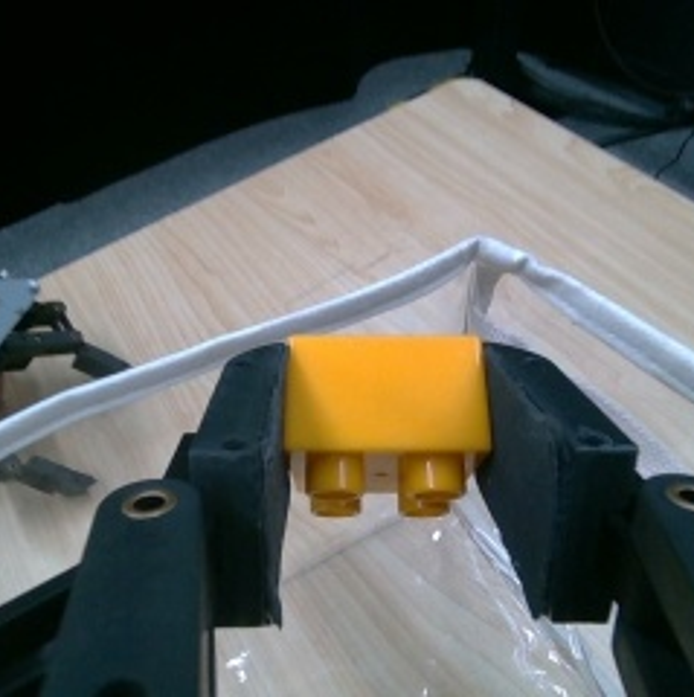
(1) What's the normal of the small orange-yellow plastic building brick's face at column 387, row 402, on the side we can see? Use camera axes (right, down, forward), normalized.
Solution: [0.01, -0.37, -0.93]
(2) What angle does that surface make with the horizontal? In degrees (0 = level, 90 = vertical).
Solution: 17 degrees.
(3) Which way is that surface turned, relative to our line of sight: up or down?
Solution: Up.
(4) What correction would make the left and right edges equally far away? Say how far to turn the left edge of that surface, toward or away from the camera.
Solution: Turn it 4 degrees away from the camera.
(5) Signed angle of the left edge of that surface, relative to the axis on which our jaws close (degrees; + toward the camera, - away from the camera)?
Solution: -1
